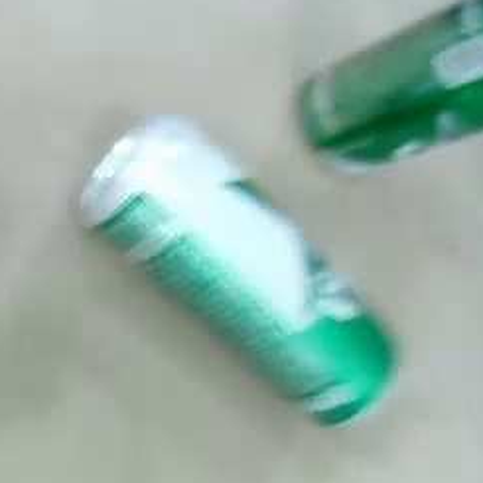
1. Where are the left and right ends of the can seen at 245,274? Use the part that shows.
107,152 and 373,407
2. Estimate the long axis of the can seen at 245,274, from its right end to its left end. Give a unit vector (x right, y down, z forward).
(-0.69, -0.64, -0.34)
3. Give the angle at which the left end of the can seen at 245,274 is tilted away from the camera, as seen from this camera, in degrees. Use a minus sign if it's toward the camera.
-23
